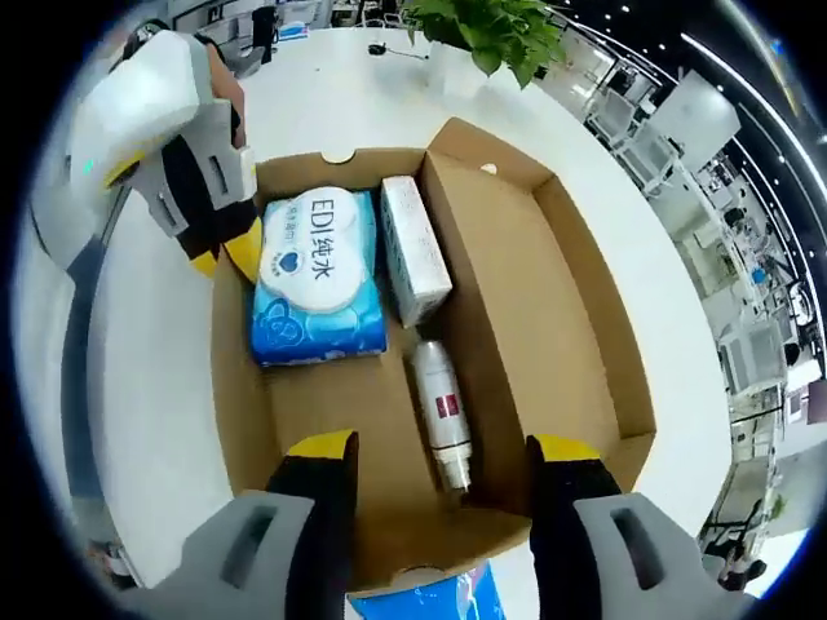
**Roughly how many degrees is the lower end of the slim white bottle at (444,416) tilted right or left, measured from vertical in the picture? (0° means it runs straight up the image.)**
right by 14 degrees

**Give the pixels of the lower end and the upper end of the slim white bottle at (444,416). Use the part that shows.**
(463,490) and (425,341)

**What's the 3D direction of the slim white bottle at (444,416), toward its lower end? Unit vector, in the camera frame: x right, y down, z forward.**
(0.22, 0.92, -0.31)

